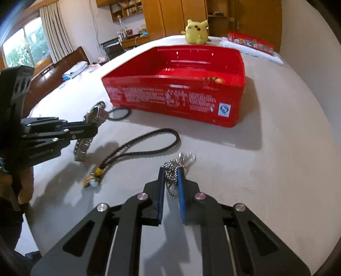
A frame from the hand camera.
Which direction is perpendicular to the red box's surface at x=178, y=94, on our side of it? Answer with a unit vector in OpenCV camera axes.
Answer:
[-0.40, 0.72, -0.57]
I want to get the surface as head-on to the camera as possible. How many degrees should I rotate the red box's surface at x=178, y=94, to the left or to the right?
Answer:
turn it right by 24°
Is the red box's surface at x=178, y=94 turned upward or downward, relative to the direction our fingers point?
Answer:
down
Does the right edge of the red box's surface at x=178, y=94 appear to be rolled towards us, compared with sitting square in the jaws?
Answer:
yes
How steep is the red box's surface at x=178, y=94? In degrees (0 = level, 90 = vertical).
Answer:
88°
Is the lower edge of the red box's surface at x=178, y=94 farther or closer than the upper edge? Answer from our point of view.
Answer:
farther
